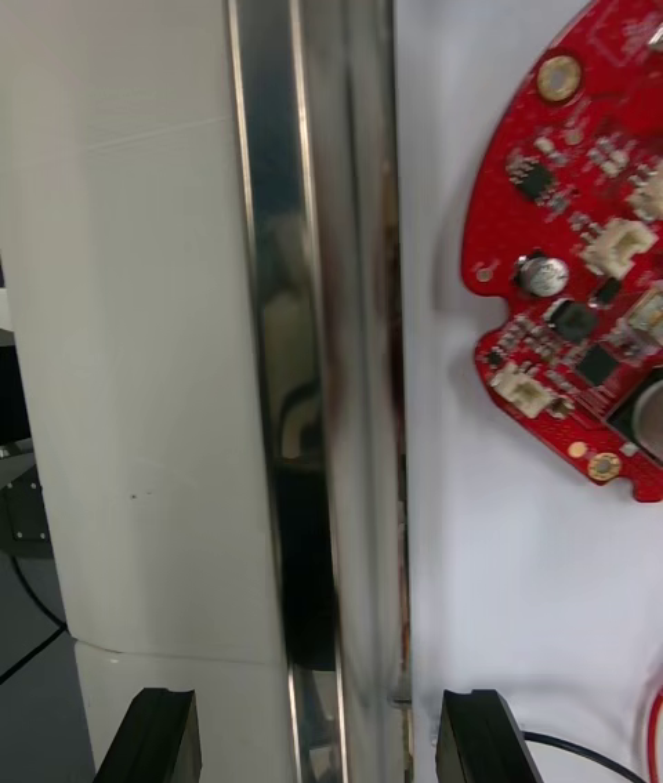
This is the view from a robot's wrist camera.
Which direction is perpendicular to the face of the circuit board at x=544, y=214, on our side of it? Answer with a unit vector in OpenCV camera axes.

x=-0.03, y=0.26, z=-0.96

